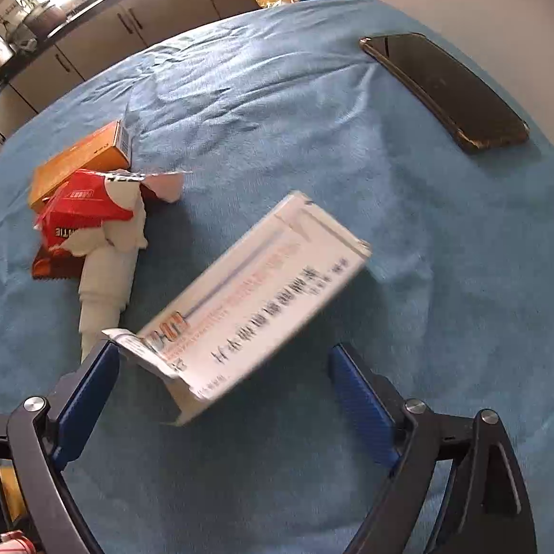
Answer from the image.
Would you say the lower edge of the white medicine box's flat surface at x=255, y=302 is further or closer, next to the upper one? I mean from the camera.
closer

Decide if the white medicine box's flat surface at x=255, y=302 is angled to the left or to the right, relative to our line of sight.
left

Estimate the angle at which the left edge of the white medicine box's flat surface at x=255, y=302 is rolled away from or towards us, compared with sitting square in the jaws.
away by 24°

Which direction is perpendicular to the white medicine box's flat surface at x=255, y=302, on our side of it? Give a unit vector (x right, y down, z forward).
x=-0.25, y=-0.36, z=-0.90

